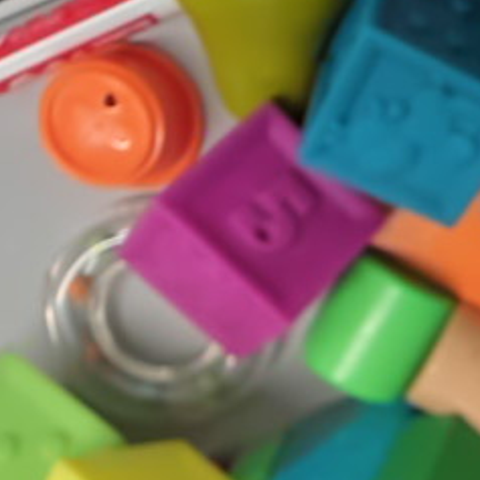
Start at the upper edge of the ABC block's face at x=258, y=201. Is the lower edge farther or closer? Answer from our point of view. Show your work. Normal (right, down, forward): x=0.26, y=-0.24, z=-0.93
Result: Closer.
